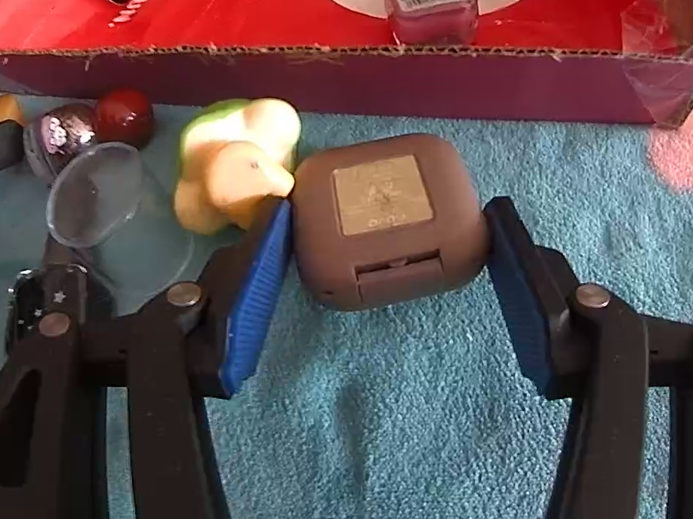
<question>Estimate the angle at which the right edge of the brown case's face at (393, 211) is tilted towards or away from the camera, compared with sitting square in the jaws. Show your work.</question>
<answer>Normal (right, down, forward): (-0.18, -0.45, -0.87)
Line between the fingertips: (1.00, 0.02, -0.08)
Result: 7° towards</answer>
